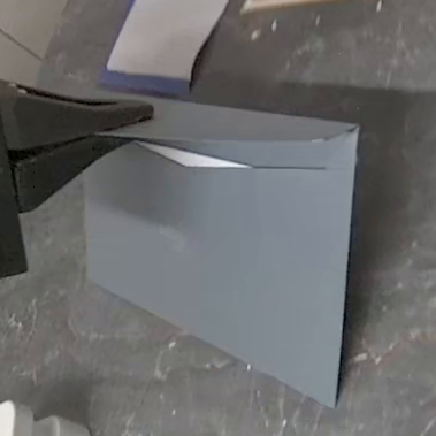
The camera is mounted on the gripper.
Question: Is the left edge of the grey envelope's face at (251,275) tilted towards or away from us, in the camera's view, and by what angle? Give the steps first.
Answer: Normal (right, down, forward): (-0.77, 0.19, -0.61)
Result: 50° away from us.

